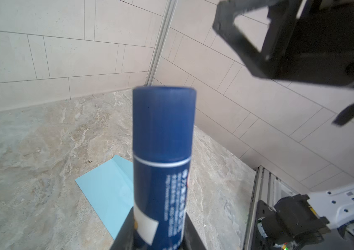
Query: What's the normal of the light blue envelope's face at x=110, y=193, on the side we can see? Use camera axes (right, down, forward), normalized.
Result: [0.41, -0.75, -0.53]
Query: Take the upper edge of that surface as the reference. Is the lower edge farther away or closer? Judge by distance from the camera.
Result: Closer
